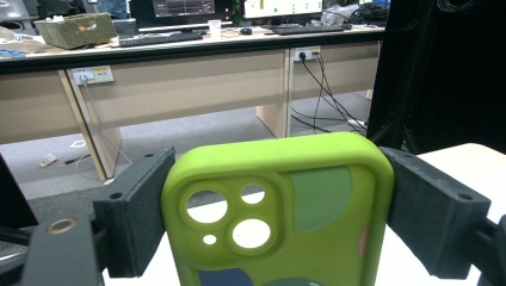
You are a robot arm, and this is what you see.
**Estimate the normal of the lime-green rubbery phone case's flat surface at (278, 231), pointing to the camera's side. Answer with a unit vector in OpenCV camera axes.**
x=0.05, y=0.30, z=-0.95

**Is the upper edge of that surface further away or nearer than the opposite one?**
Nearer.

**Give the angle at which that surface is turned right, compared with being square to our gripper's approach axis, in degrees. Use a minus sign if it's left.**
3

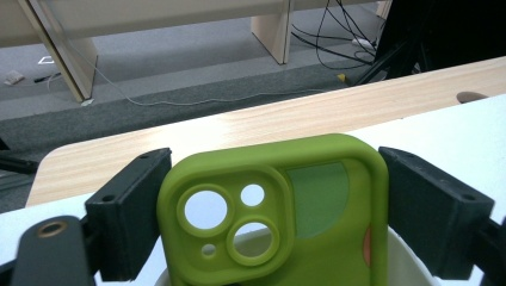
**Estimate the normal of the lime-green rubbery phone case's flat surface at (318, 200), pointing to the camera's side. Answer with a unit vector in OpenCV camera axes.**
x=0.11, y=0.18, z=-0.98

